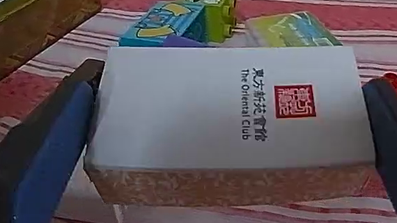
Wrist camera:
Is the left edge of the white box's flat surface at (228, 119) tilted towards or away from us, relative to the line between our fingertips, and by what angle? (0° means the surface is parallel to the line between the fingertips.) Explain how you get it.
Normal (right, down, forward): [-0.03, -0.52, -0.85]
Line between the fingertips: [1.00, 0.01, -0.06]
Result: Towards us by 1 deg.
